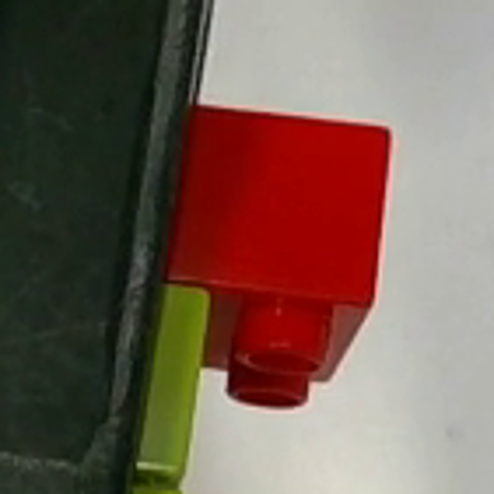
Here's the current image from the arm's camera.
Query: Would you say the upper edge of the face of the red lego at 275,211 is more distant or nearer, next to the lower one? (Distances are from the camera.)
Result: more distant
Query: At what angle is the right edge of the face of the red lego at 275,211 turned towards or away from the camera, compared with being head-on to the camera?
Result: 4 degrees away from the camera
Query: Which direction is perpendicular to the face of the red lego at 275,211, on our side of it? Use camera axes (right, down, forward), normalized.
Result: x=0.04, y=-0.30, z=-0.95
